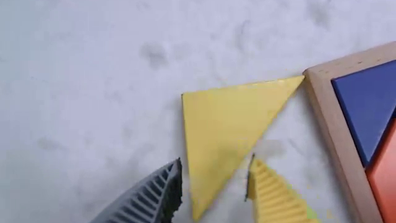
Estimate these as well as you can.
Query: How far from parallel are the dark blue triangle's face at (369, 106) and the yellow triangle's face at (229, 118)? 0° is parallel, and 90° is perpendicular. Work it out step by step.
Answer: Normal (right, down, forward): x=-0.06, y=-0.20, z=-0.98
Other normal: x=-0.07, y=-0.27, z=-0.96
Result: 4°
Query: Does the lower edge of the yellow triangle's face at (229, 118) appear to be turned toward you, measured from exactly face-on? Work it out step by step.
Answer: Normal (right, down, forward): x=-0.07, y=-0.27, z=-0.96
Result: Yes
